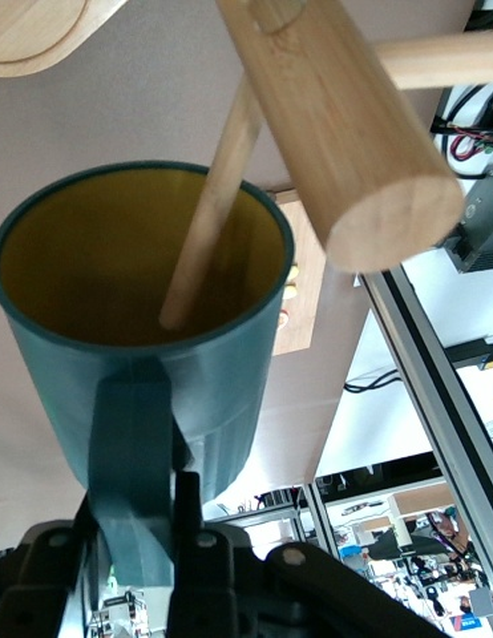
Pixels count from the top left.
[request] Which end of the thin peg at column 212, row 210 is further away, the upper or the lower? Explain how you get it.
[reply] Ends: upper column 260, row 77; lower column 168, row 330
Axis, lower to upper (right, down, forward): [0.34, -0.66, -0.67]
Result: lower
